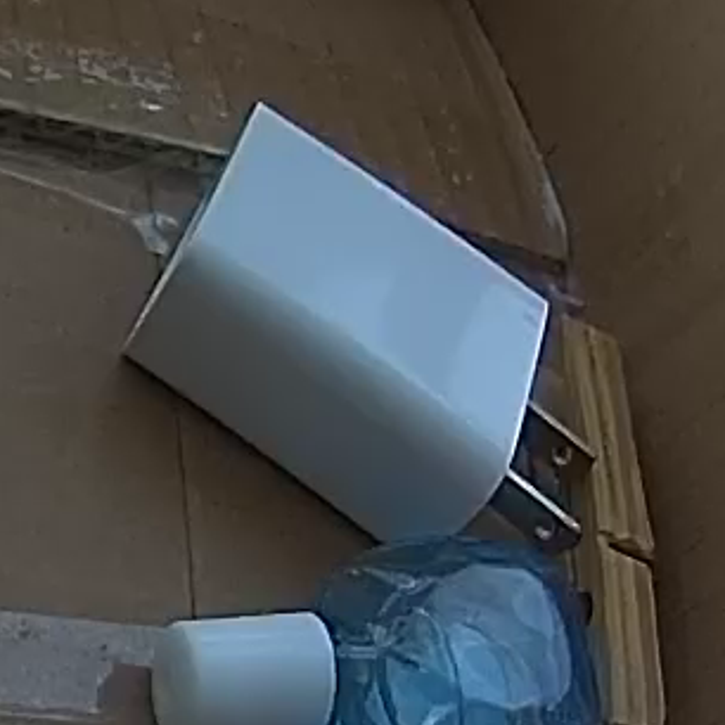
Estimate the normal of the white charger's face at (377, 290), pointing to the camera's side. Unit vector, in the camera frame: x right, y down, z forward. (0.48, -0.56, -0.68)
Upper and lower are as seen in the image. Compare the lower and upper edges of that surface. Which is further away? Upper
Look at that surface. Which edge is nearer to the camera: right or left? Left
